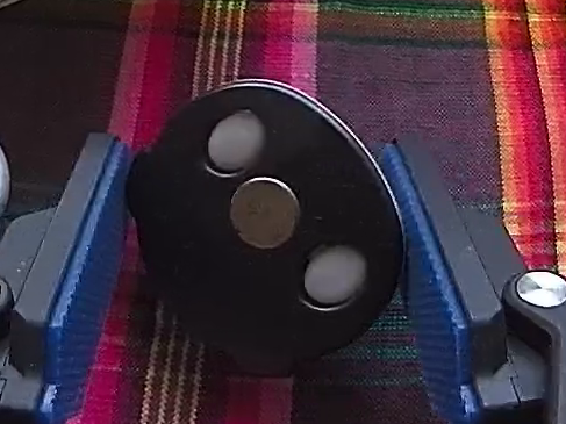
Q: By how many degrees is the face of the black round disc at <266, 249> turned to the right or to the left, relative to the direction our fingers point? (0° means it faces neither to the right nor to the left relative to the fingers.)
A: to the left by 19°
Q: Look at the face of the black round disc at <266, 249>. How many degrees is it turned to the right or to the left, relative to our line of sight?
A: to the left by 15°
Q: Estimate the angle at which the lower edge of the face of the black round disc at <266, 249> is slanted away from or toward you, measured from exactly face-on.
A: away from me by 8°
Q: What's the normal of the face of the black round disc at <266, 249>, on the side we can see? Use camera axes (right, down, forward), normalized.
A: x=-0.24, y=0.08, z=-0.97
